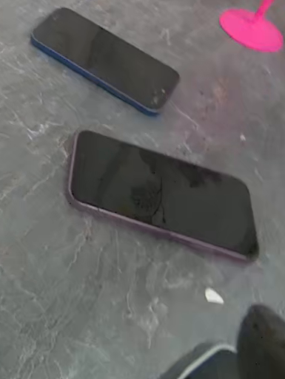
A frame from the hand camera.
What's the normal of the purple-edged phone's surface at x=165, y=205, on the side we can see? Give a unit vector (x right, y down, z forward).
(0.35, -0.57, -0.74)
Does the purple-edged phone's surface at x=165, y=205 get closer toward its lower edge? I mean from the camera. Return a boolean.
true
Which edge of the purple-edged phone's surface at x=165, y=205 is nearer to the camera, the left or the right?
left
